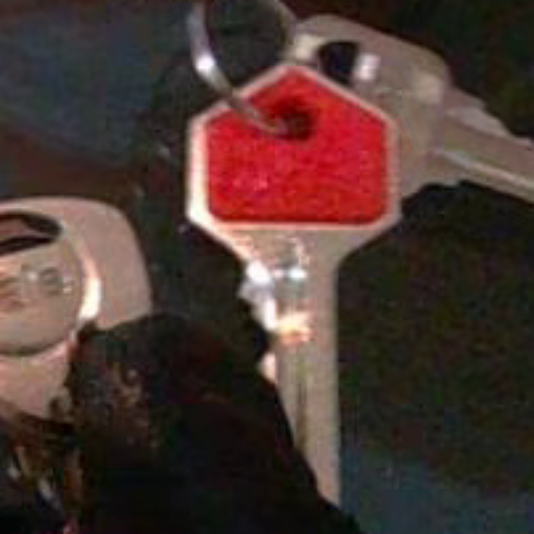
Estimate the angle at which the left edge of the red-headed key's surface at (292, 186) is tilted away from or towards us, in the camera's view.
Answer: 17° towards us
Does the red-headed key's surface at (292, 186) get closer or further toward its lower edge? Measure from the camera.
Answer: Closer
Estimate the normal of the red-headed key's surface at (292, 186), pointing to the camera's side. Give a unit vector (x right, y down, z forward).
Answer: x=0.25, y=-0.32, z=-0.92
